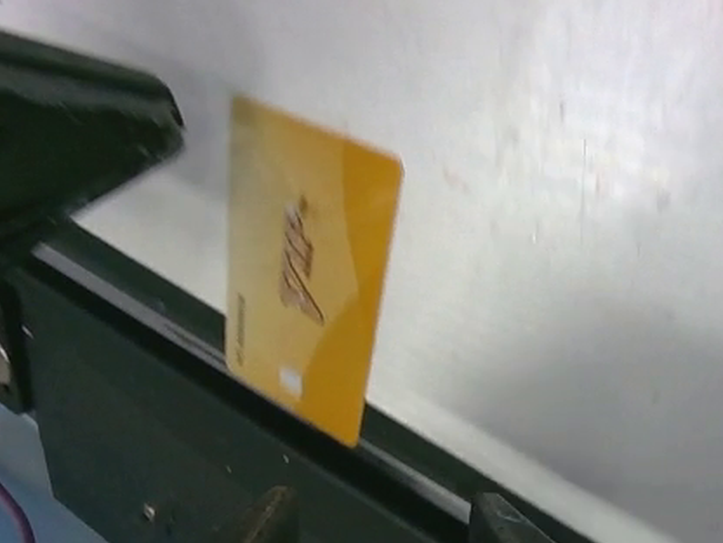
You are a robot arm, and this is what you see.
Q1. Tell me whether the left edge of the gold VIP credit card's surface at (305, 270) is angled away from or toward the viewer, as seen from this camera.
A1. away

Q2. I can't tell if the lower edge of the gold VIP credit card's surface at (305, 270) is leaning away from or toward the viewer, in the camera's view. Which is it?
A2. away

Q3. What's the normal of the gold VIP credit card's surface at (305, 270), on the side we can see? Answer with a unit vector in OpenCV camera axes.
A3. x=-0.61, y=0.29, z=-0.74

